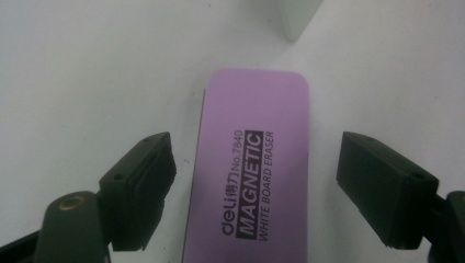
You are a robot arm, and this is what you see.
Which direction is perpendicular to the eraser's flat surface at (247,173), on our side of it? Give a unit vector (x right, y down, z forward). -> [-0.04, -0.30, -0.95]
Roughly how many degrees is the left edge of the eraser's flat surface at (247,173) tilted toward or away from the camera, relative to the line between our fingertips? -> Away from the camera by 3°
